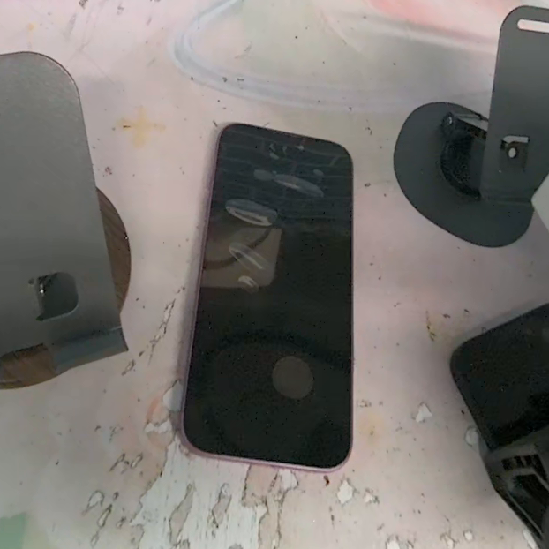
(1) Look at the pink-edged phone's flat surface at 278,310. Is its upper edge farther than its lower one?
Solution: yes
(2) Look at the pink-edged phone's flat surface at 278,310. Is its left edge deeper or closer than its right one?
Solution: closer
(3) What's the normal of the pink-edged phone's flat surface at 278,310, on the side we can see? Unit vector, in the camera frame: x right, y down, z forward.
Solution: (0.23, -0.35, -0.91)
